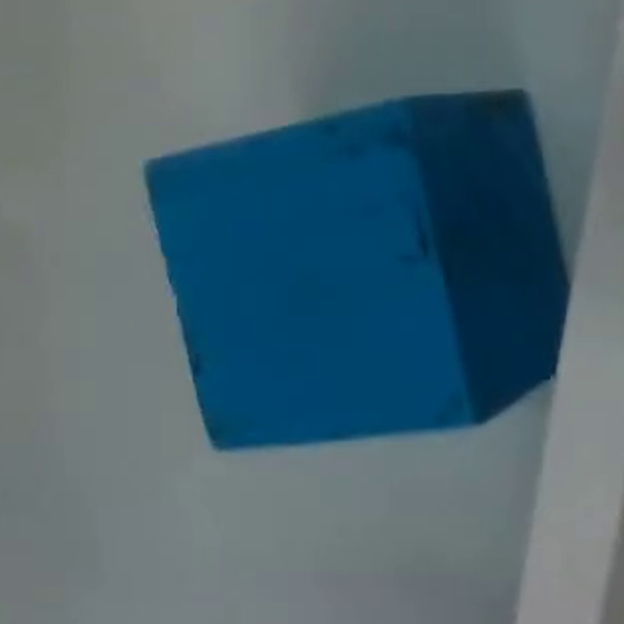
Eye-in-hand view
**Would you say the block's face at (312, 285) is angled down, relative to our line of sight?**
Yep.

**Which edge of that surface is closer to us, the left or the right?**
The right edge.

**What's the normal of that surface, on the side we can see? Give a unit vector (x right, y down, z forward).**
x=-0.55, y=0.16, z=-0.82

